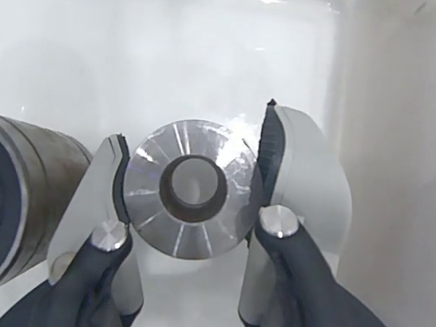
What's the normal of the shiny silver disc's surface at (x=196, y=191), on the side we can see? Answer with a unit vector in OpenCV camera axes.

[0.02, -0.09, -1.00]

